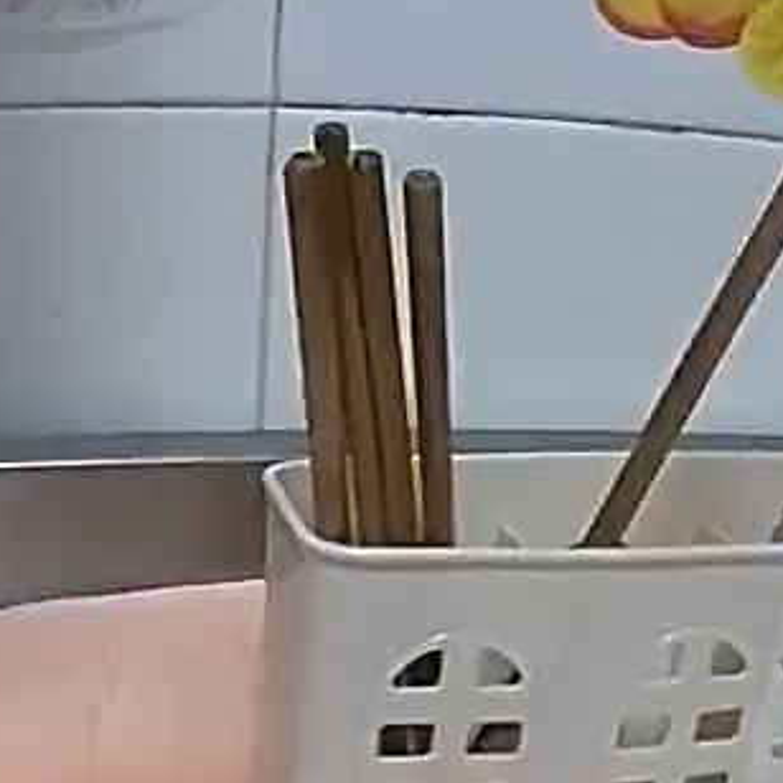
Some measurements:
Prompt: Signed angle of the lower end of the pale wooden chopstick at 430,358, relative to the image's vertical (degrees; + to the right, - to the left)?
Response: 3

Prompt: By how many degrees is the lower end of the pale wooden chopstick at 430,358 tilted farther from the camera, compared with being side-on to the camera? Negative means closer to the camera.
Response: 38

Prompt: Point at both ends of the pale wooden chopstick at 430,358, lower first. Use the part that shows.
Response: 438,548 and 420,168

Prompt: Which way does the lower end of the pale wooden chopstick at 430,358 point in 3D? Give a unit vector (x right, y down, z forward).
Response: (0.05, 0.78, 0.63)

